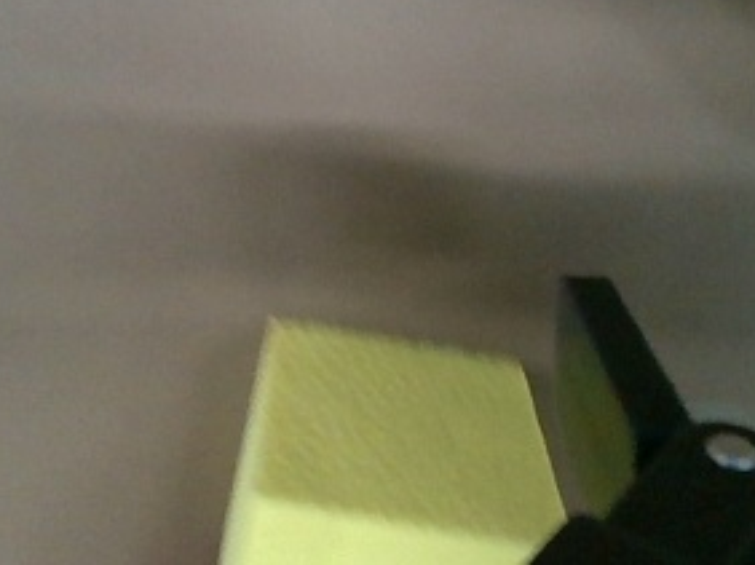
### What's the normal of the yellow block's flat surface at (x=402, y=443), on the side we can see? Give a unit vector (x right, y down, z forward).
[0.17, -0.91, -0.38]

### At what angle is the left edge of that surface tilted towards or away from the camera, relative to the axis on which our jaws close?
Towards the camera by 10 degrees.

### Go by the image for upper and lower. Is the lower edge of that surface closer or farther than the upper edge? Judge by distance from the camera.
Closer.

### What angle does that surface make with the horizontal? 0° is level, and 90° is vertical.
83 degrees.

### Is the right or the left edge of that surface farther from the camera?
The right edge.

